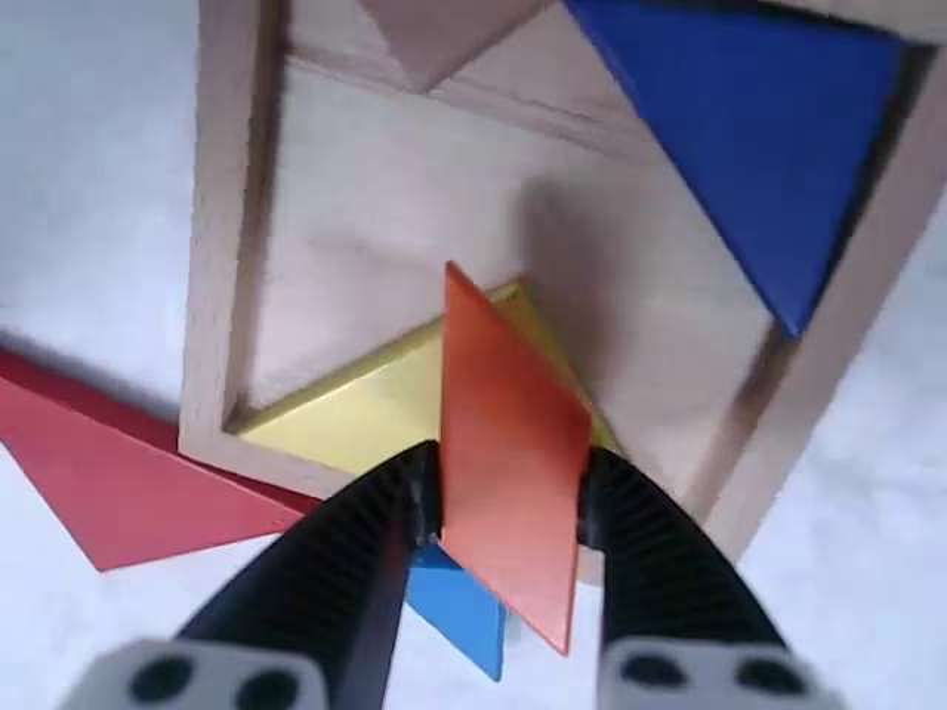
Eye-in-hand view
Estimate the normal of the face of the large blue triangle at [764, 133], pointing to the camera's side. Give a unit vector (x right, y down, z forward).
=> x=-0.09, y=0.44, z=-0.90
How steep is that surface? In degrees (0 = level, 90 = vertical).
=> 3°
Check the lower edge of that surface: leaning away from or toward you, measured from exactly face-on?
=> Away
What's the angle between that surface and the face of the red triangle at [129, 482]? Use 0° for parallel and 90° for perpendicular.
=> 3°
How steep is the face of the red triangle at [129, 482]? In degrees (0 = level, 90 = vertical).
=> 0°
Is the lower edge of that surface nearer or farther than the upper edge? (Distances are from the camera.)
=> Farther
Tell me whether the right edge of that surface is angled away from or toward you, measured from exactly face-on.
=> Toward
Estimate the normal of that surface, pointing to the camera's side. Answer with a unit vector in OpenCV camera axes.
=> x=-0.12, y=0.48, z=-0.87
